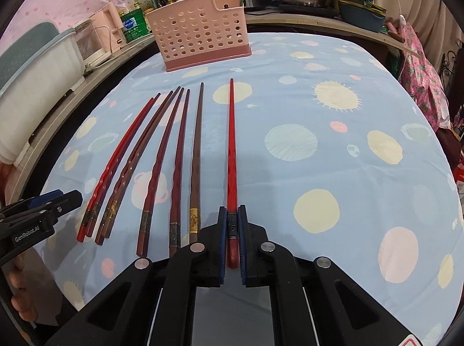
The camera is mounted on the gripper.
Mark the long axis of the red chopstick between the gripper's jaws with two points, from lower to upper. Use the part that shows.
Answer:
232,268 and 231,78
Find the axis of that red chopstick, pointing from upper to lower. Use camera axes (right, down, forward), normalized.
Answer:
(0.01, 0.80, -0.60)
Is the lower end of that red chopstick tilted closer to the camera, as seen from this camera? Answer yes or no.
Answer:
Yes.
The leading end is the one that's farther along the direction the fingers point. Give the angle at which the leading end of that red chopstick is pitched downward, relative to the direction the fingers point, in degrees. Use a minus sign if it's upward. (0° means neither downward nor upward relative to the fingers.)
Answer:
-37
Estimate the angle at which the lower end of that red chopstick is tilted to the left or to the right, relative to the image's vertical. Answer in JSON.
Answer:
{"direction": "none", "degrees": 0}
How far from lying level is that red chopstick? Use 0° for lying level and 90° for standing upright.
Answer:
3 deg.
